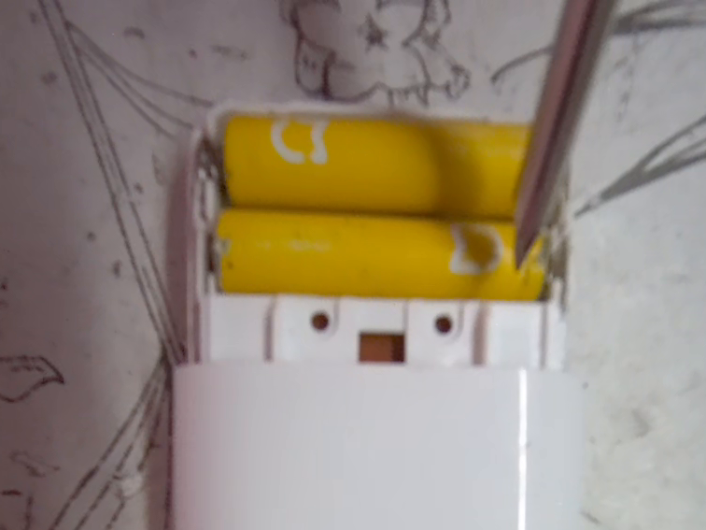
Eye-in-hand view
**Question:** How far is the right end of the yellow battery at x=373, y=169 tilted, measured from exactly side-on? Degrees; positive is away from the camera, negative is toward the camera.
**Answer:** 1

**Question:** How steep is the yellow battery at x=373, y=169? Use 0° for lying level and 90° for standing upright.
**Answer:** 1 degree

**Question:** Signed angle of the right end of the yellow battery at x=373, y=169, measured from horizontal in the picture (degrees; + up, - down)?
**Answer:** -4

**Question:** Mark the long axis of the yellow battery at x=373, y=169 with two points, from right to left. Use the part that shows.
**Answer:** x=522, y=180 and x=222, y=158

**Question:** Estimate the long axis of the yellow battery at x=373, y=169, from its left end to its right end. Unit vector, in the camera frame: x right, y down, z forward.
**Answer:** x=1.00, y=0.05, z=-0.01

